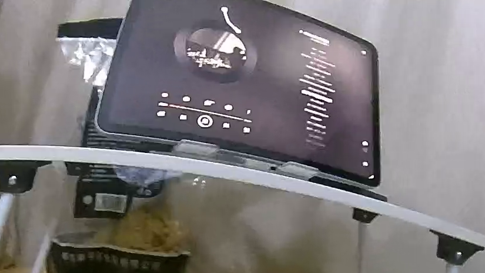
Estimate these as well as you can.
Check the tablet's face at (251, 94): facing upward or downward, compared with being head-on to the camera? up
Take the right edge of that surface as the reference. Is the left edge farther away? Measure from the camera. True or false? false
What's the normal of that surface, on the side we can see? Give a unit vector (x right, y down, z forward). [0.40, -0.41, -0.82]
